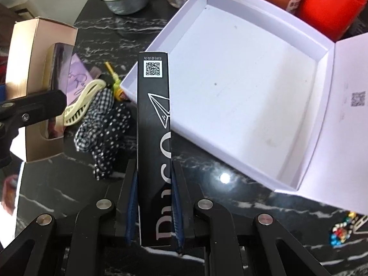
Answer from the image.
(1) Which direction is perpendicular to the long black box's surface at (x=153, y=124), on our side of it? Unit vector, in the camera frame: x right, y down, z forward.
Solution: x=0.19, y=-0.04, z=-0.98
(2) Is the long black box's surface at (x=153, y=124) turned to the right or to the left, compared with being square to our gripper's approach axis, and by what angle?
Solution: to the right by 2°
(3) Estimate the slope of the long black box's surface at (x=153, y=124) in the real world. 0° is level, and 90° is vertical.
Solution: 15°
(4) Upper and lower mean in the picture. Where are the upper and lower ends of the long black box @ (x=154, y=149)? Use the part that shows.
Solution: (x=154, y=52) and (x=154, y=246)
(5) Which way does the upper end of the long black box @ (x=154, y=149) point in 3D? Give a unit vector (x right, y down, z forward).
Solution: x=-0.02, y=-1.00, z=0.06
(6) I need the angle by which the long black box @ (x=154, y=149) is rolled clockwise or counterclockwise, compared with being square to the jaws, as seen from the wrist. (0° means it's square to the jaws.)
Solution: 0°
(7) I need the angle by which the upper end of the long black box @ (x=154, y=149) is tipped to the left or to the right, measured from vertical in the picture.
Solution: 0°
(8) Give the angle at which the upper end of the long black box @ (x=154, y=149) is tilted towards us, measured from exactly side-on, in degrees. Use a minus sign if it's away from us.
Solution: 0
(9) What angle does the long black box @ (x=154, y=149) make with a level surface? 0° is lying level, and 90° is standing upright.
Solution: 7°
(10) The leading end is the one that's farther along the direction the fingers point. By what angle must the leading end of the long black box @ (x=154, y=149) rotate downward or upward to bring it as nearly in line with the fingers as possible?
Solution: turn it downward by 65°
